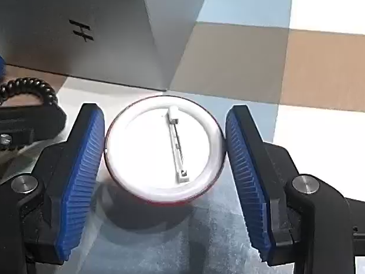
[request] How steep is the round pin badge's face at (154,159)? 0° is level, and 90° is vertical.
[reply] 15 degrees
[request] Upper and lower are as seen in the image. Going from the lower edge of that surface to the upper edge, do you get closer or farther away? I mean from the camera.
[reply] Farther away
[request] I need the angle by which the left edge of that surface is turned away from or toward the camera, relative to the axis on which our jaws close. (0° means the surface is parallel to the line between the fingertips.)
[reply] Away by 2 degrees
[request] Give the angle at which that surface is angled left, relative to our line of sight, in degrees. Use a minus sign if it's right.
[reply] 4
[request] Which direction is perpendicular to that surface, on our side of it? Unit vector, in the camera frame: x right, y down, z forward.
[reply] (0.01, -0.36, -0.93)
